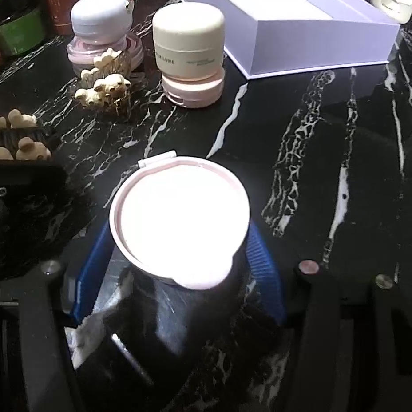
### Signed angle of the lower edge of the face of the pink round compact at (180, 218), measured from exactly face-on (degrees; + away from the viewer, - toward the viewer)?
-26

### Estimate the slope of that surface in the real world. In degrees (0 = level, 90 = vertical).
1 degree

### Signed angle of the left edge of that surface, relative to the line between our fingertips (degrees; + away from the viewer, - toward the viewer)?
3

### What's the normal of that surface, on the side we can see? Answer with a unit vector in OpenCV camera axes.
x=0.04, y=-0.47, z=-0.88

